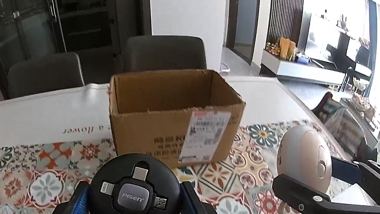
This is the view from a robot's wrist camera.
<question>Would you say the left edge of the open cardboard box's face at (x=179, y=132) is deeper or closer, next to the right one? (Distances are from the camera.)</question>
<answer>closer</answer>
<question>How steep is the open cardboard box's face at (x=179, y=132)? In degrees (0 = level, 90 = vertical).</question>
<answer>89°</answer>
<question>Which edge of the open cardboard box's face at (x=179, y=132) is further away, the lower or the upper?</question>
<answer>the lower edge</answer>
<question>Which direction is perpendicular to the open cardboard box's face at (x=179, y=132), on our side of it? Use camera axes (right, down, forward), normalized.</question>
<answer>x=0.23, y=0.56, z=-0.79</answer>
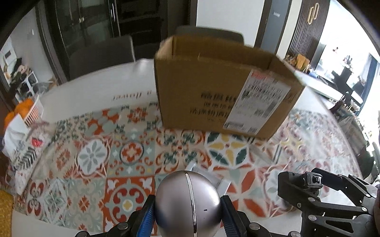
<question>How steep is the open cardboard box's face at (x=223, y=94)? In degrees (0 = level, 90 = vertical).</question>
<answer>90°</answer>
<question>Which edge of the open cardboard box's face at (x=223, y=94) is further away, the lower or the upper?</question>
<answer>the lower edge</answer>
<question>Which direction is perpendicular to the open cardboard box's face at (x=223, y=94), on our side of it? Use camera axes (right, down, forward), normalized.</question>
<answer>x=-0.07, y=0.70, z=-0.71</answer>
